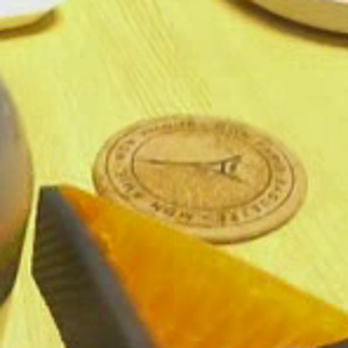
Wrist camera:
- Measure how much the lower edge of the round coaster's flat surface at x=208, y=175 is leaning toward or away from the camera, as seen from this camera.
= 47° toward the camera
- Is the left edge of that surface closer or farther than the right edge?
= closer
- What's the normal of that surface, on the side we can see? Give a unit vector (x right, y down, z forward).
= x=0.22, y=-0.71, z=-0.67
